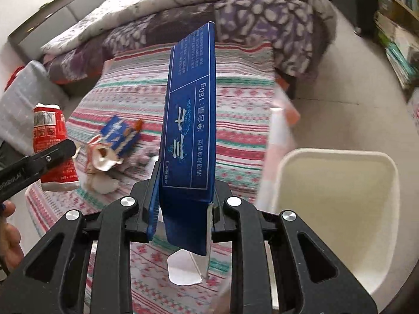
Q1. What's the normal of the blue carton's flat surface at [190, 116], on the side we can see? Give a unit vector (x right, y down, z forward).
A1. x=-0.62, y=-0.10, z=-0.78

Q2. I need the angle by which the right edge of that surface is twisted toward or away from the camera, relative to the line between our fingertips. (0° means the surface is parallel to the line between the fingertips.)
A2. toward the camera by 47 degrees

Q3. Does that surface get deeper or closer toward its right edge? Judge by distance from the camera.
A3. closer

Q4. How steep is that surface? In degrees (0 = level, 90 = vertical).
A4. 29 degrees

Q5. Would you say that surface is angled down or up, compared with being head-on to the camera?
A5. up

